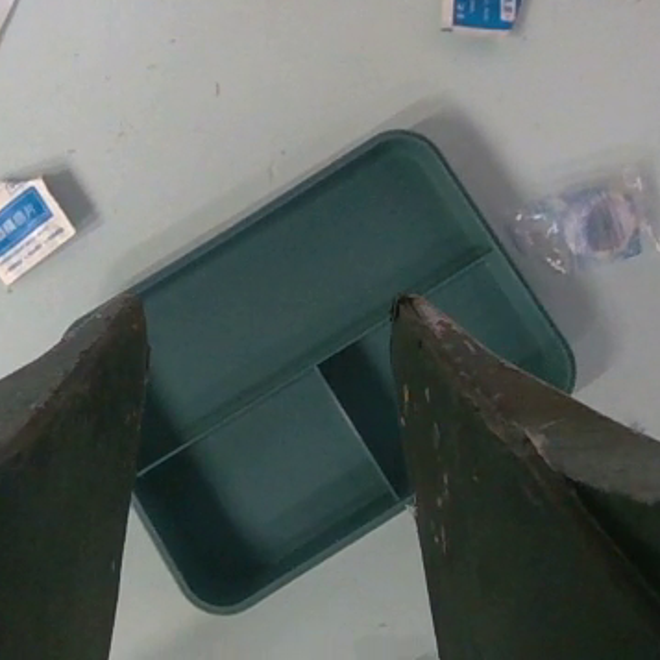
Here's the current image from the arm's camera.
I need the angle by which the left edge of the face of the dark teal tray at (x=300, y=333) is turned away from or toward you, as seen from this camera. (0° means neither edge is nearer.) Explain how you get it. Normal (right, down, forward): [0.04, 0.01, -1.00]
Result: 0 deg
